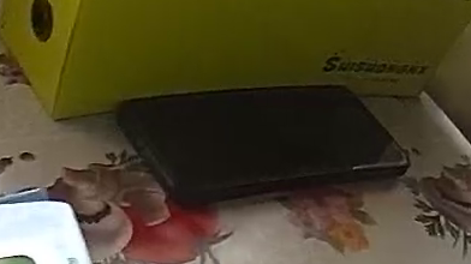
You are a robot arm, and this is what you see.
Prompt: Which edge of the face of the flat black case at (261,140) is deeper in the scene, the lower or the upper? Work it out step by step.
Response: Normal (right, down, forward): x=0.33, y=-0.73, z=-0.60
Result: The upper edge

